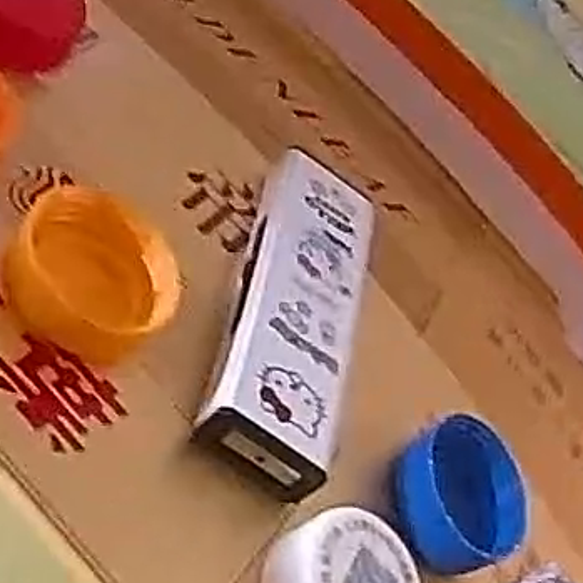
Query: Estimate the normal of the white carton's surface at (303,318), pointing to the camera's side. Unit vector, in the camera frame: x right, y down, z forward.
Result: (0.58, -0.53, -0.62)
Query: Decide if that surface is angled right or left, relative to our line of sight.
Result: right
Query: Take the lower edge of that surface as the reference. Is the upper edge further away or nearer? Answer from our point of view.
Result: further away
